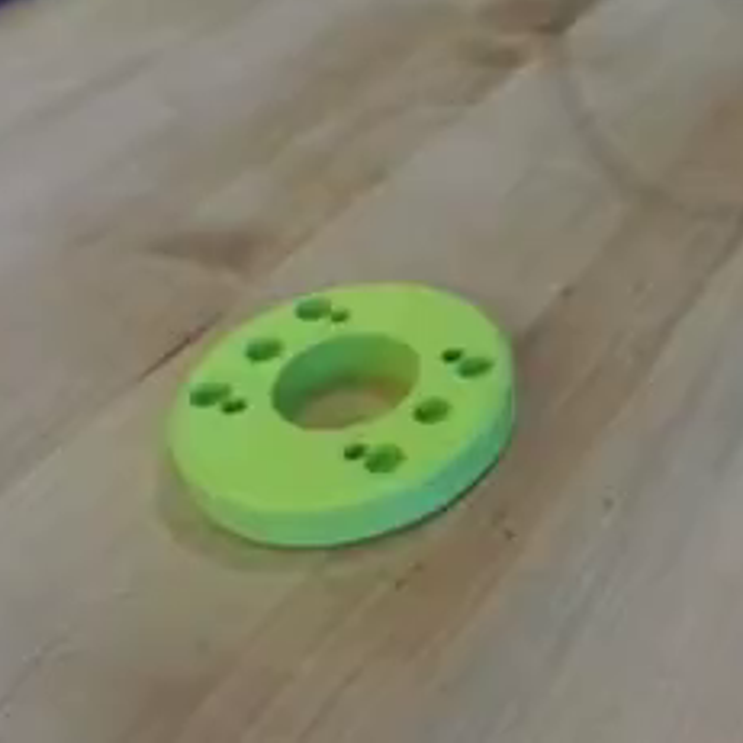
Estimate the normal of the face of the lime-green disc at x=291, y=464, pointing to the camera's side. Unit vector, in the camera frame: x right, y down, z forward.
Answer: (-0.19, -0.70, -0.69)
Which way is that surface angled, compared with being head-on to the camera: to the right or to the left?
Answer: To the left
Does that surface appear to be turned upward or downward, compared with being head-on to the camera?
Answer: Upward
